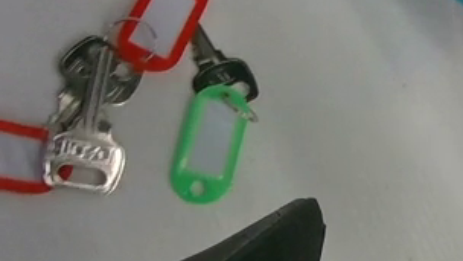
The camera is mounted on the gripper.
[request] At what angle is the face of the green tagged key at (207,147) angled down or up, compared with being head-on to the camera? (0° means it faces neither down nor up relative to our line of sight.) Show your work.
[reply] Normal (right, down, forward): x=0.34, y=-0.12, z=-0.93
Result: 6 degrees up
